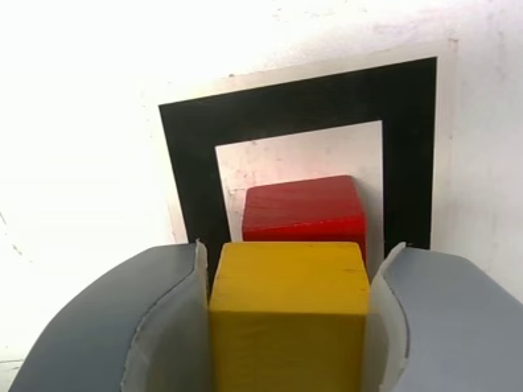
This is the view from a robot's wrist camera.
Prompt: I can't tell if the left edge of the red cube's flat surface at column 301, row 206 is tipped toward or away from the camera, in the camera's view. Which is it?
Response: away

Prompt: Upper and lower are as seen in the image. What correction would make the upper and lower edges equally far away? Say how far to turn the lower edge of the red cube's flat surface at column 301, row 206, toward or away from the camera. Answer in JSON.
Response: {"turn": "away", "degrees": 69}

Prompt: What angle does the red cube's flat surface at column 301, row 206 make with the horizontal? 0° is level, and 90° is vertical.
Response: 88°

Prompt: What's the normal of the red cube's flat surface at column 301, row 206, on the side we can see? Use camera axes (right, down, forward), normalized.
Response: x=-0.13, y=-0.94, z=-0.32

